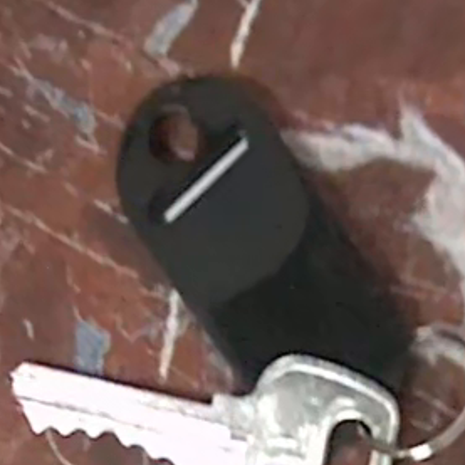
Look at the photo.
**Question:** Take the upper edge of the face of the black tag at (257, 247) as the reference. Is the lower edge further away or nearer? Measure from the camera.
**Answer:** nearer

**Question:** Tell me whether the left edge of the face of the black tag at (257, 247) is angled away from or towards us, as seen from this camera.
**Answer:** away from us

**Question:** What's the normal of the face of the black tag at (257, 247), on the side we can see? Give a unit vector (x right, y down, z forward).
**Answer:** x=-0.23, y=-0.21, z=-0.95

